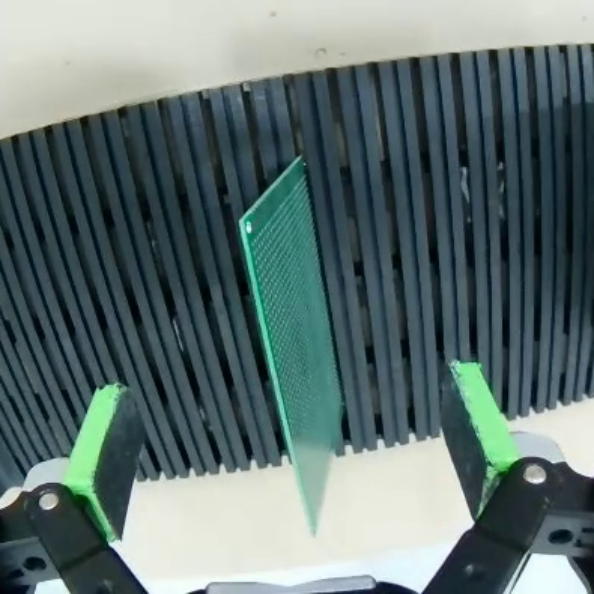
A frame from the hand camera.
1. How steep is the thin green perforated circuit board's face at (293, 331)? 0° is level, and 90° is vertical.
75°
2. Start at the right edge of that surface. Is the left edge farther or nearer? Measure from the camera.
nearer
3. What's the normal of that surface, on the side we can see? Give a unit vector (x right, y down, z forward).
(0.96, -0.05, -0.26)
